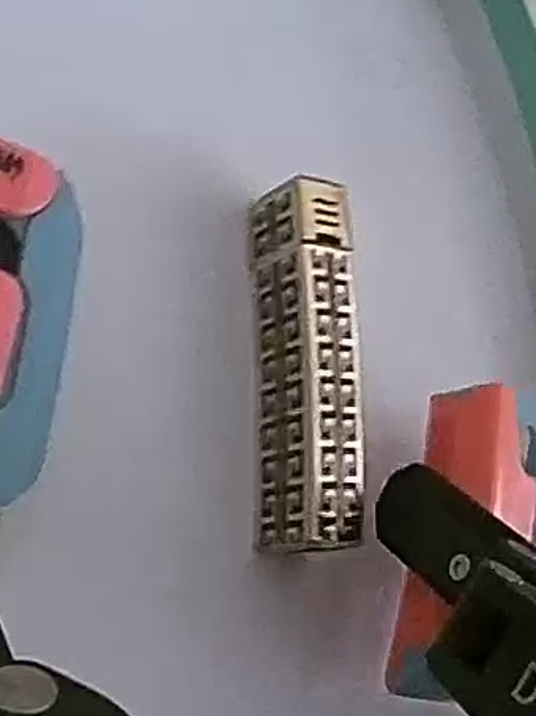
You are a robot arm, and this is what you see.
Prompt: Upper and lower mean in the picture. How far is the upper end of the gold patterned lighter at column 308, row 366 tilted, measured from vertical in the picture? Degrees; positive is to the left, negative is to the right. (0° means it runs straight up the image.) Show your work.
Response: Ends: upper column 297, row 177; lower column 304, row 555
Result: 1

